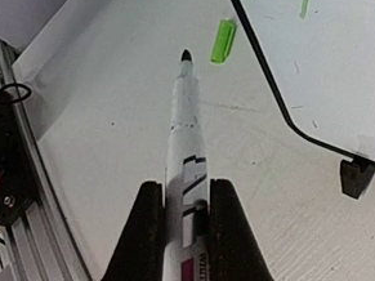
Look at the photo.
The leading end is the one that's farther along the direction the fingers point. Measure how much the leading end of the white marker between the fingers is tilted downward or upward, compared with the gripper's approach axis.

2 degrees down

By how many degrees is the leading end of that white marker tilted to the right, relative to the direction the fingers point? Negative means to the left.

0

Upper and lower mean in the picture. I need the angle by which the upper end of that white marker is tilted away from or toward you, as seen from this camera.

44 degrees away

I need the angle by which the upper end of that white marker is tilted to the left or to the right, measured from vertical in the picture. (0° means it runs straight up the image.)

0 degrees

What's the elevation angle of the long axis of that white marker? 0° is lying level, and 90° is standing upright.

18 degrees

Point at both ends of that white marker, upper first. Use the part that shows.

[186, 50] and [187, 280]

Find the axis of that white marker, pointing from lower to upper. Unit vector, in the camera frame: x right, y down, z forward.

x=-0.01, y=-0.72, z=0.69

